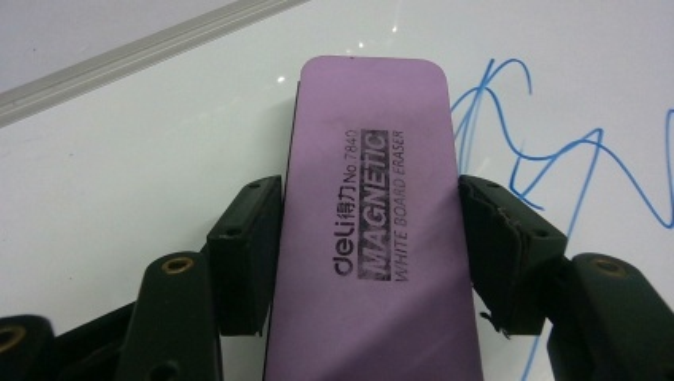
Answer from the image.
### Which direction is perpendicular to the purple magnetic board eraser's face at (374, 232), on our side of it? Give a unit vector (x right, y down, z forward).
x=0.01, y=-0.40, z=-0.92

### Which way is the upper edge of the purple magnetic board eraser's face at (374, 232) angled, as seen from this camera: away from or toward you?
Away

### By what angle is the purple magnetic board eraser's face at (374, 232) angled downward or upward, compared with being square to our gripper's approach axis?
Up by 41°

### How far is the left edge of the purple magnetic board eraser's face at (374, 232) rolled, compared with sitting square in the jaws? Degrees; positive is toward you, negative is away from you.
1

